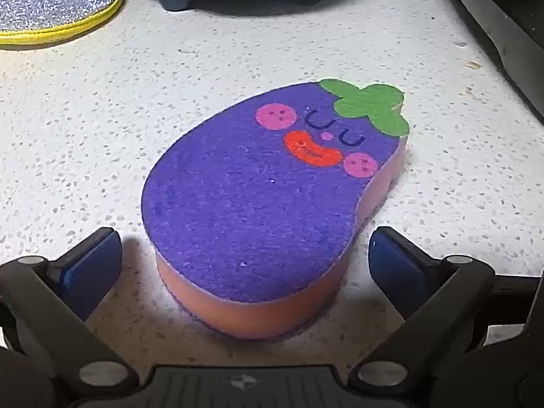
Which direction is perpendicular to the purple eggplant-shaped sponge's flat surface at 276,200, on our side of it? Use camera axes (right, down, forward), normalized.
[0.04, -0.62, -0.79]
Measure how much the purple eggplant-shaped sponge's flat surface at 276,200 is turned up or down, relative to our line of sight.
Up by 38 deg.
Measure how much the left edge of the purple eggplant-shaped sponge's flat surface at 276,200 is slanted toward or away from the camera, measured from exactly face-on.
Toward the camera by 4 deg.
